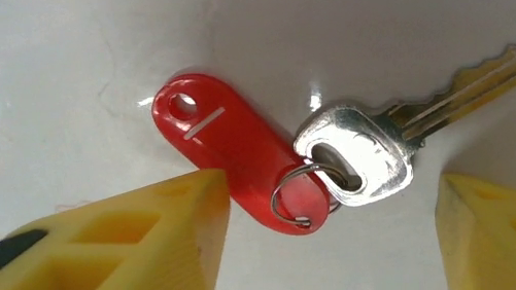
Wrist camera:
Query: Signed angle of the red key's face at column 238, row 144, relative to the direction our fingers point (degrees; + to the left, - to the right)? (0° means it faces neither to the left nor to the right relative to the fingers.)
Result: 5
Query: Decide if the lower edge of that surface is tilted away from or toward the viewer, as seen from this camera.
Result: away
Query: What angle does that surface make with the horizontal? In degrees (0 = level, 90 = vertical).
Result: 6°
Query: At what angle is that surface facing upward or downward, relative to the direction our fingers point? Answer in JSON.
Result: {"direction": "up", "degrees": 7}
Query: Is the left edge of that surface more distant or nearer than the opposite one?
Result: more distant
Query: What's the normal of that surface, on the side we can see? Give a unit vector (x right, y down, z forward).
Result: (-0.23, 0.55, -0.80)
